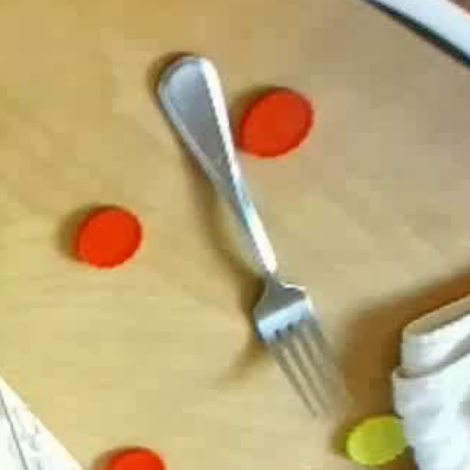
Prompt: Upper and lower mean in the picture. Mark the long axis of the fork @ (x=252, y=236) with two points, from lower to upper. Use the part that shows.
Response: (x=330, y=413) and (x=175, y=60)

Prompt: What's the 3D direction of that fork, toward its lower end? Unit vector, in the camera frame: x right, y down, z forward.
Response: (0.34, 0.77, 0.54)

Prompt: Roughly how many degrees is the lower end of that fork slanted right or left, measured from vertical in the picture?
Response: 24 degrees right.

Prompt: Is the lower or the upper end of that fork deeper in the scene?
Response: The lower end.

